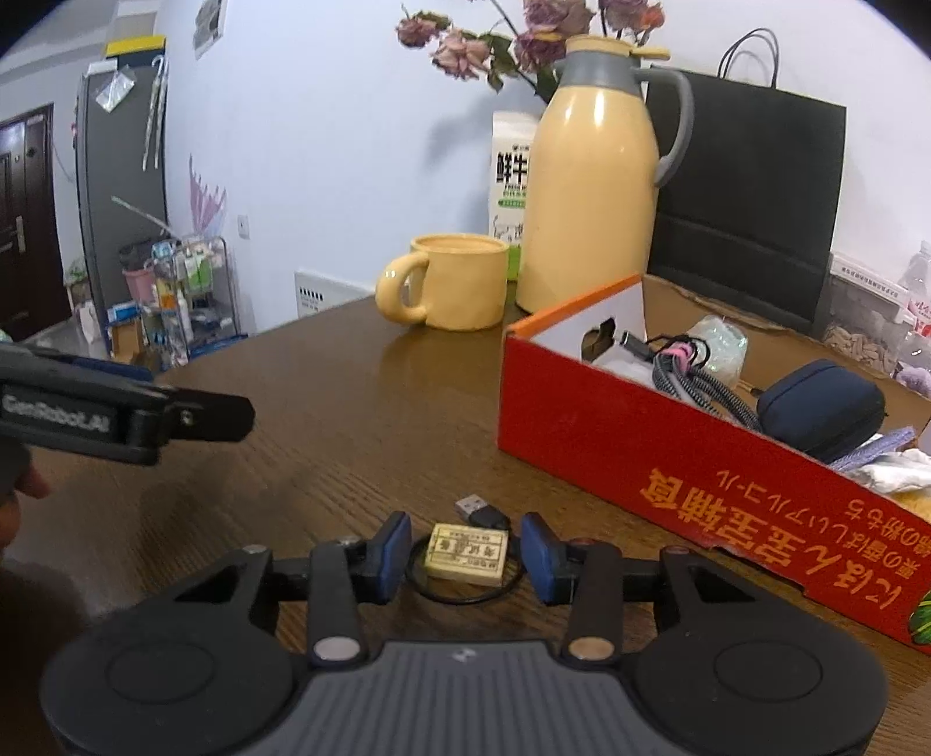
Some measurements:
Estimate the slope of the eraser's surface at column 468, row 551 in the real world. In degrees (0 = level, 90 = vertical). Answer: 13°
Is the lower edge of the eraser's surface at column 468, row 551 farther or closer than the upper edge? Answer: closer
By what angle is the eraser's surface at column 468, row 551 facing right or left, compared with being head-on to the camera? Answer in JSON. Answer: {"direction": "left", "degrees": 3}
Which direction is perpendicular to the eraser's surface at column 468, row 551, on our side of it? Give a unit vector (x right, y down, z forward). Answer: x=-0.05, y=-0.77, z=-0.63
